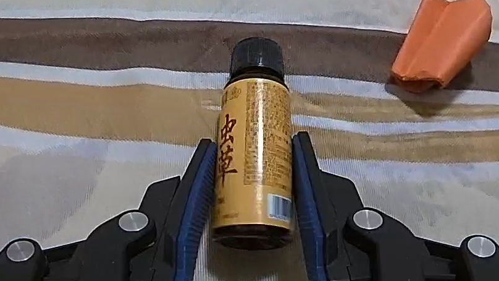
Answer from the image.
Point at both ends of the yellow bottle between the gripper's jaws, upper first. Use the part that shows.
column 257, row 37 and column 251, row 249
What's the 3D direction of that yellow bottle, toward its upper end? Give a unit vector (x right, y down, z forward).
(0.03, -0.89, 0.45)
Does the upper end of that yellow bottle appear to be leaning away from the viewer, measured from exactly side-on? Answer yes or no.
Yes.
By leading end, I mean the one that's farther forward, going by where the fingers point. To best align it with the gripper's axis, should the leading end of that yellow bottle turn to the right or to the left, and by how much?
Turn it 2 deg left.
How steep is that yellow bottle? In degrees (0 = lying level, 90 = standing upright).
2 deg.
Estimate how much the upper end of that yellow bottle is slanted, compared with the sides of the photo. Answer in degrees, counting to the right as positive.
1
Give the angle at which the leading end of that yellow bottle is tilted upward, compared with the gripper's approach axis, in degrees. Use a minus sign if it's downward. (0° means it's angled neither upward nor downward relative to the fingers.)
35
